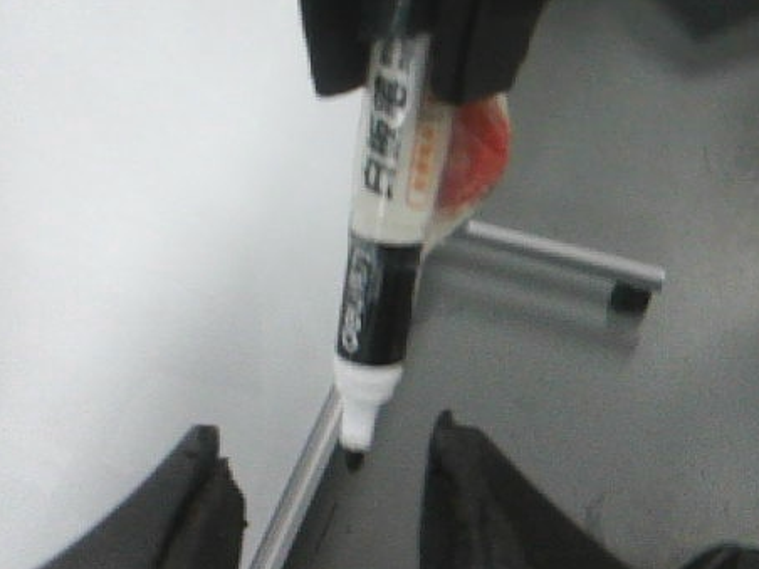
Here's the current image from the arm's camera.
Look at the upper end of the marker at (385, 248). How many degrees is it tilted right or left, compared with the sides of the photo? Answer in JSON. {"direction": "right", "degrees": 8}
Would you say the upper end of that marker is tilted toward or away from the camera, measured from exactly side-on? toward
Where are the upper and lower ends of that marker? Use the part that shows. (416, 35) and (355, 452)
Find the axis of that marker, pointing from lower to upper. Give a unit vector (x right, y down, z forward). (0.11, -0.78, -0.61)
